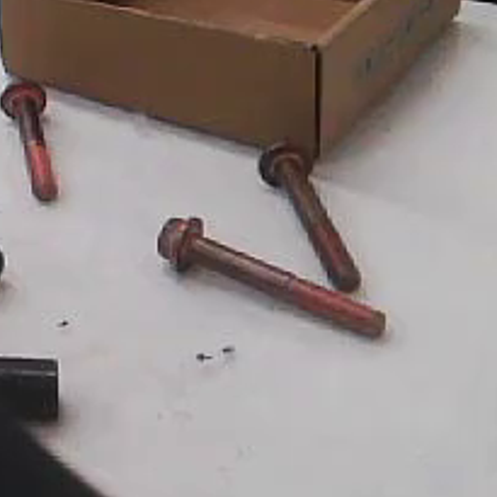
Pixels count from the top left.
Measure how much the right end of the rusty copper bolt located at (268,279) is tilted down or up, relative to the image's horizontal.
Down by 23°

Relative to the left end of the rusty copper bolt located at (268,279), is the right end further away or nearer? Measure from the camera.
Nearer

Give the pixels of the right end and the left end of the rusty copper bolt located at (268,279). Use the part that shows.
(384,329) and (160,233)

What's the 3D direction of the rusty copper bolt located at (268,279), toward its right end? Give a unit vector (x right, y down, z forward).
[0.87, 0.34, -0.35]

